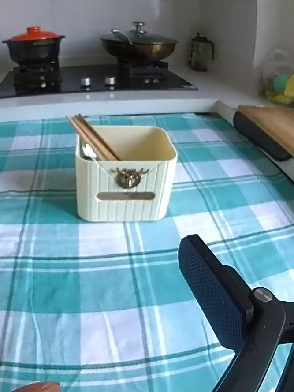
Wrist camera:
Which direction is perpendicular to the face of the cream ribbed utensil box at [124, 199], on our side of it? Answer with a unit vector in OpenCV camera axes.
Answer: x=0.16, y=0.63, z=-0.76
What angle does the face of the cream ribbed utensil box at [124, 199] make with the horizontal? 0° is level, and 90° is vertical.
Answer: 90°
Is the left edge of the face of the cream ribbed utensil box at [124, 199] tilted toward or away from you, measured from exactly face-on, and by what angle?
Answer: toward me by 7°
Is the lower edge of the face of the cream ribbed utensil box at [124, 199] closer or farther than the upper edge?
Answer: farther
